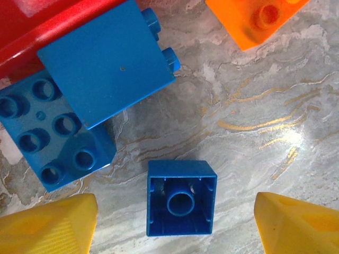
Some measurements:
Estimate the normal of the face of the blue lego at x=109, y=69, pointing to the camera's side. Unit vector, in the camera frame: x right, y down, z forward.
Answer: [0.09, 0.18, -0.98]
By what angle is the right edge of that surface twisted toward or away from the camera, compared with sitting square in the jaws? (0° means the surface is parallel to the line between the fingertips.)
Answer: 7 deg away from the camera
